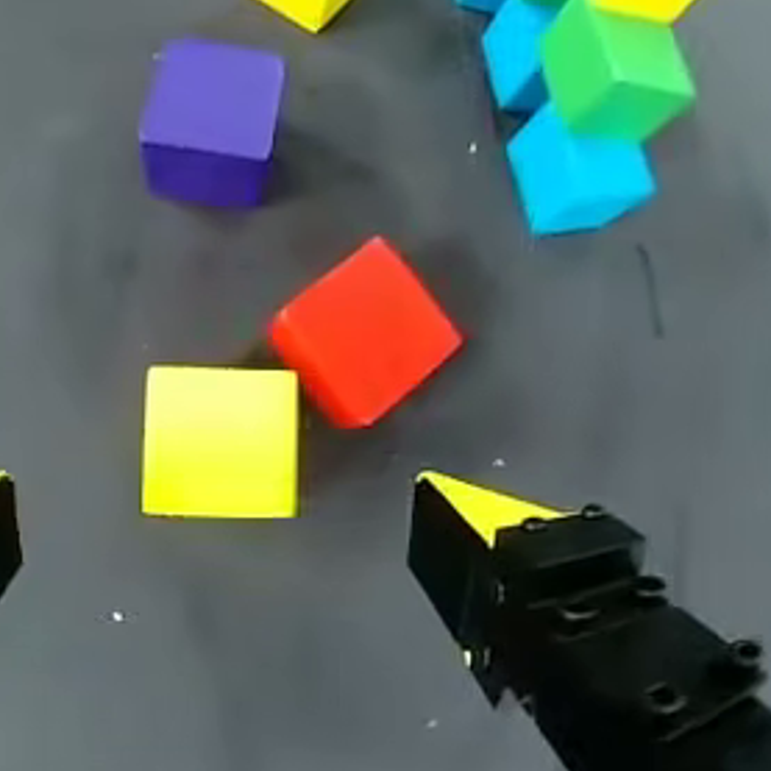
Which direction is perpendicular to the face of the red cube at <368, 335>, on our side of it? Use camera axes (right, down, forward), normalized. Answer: [0.29, -0.08, -0.95]
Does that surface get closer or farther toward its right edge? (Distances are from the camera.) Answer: farther
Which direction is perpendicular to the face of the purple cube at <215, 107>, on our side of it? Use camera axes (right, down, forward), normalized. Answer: [0.28, -0.09, -0.95]
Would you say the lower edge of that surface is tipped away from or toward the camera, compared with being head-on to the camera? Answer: toward
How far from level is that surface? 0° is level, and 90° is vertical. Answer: 1 degree
